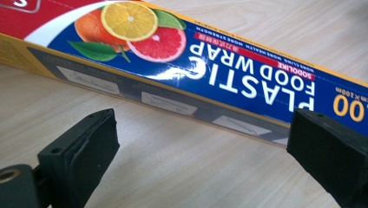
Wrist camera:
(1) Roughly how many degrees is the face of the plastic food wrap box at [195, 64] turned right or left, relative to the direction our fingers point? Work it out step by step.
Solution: Normal (right, down, forward): [0.21, -0.28, -0.94]
Fingers: [0.00, -0.30, 0.95]
Result: 14° right
